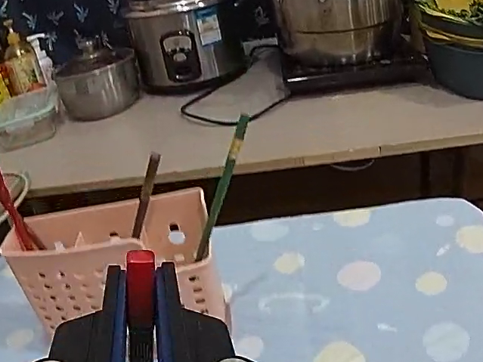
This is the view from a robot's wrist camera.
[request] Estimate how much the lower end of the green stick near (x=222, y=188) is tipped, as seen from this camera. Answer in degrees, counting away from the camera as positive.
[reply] 16
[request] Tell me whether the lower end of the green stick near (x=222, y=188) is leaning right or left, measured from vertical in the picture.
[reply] Left.
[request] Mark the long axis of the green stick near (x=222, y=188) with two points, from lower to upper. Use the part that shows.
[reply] (x=197, y=261) and (x=245, y=113)
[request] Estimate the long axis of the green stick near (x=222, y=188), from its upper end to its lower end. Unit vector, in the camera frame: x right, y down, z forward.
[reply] [-0.31, 0.92, 0.24]
